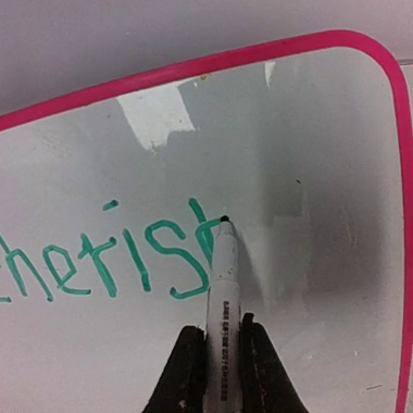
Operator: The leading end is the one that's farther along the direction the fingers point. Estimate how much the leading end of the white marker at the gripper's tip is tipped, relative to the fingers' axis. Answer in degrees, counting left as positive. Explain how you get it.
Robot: Ends: upper (227, 216); lower (220, 412)
Axis, lower to upper (right, down, forward): x=0.07, y=-0.45, z=0.89
Fingers: x=0.03, y=-0.57, z=0.82
Result: -2
